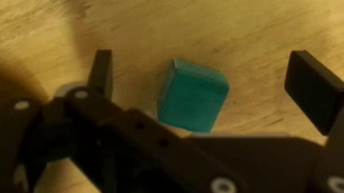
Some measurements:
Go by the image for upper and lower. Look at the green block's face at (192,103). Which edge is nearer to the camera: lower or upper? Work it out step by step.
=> Normal (right, down, forward): x=0.07, y=0.44, z=-0.89
Result: The upper edge.
